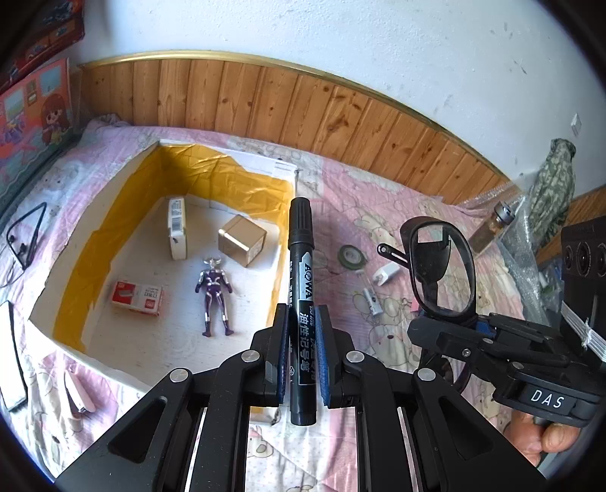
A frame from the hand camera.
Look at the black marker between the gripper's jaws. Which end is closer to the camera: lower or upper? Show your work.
Ends: lower column 303, row 425; upper column 300, row 197
Axis, upper to lower (right, down, forward): [0.02, 0.90, -0.44]
Result: Lower.

